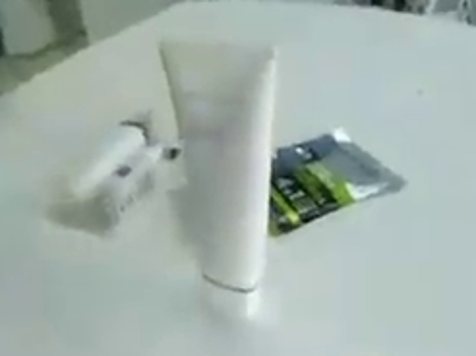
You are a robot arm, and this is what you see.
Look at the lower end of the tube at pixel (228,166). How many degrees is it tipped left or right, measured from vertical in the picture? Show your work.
Ends: lower (231,298); upper (218,35)
Result: Right by 3 degrees
